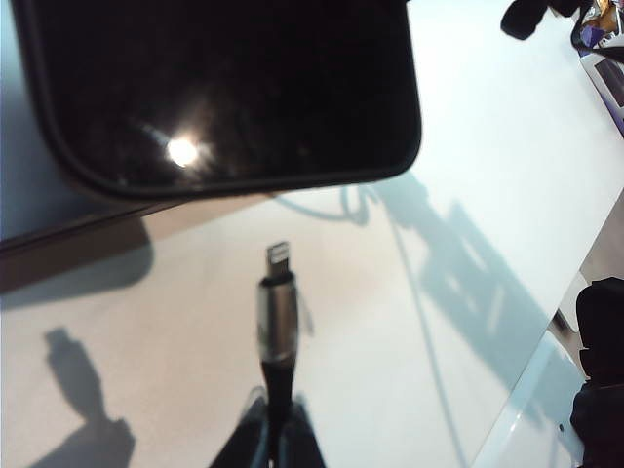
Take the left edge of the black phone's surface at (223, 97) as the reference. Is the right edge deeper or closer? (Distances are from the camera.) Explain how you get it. Normal (right, down, forward): [0.51, -0.12, -0.85]
Result: deeper
